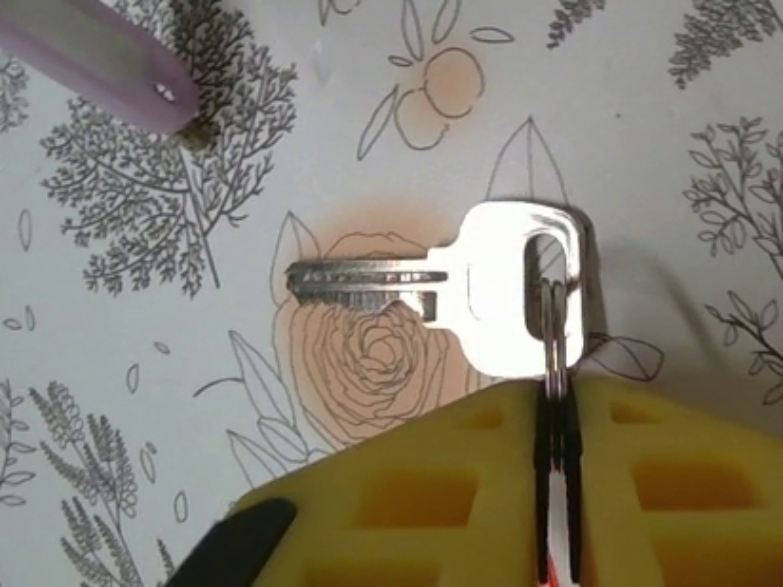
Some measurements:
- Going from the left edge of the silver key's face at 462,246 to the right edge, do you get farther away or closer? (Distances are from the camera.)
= Closer.
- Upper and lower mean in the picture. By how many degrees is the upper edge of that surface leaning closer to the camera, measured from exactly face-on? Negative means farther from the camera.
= 7
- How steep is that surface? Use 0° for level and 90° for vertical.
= 2 degrees.
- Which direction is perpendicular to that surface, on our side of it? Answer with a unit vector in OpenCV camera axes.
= (-0.56, 0.15, -0.81)
